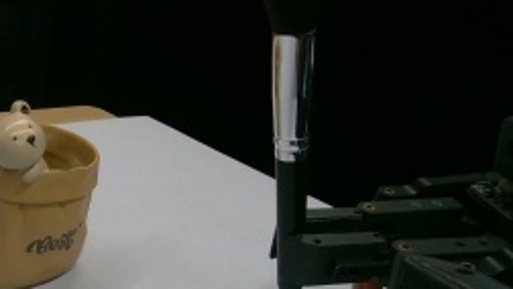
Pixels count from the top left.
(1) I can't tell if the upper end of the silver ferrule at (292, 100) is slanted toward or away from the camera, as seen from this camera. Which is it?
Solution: toward
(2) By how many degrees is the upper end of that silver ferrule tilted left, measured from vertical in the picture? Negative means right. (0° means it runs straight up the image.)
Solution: -4
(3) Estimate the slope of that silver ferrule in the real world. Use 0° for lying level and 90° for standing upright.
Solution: 66°
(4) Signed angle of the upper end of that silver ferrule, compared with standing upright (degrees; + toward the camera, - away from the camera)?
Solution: 16
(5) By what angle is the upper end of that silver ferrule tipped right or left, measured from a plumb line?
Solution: 19° left
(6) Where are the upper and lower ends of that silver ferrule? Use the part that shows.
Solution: (297, 33) and (288, 161)
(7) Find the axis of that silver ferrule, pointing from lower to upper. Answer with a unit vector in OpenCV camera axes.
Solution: x=-0.01, y=-0.88, z=-0.47
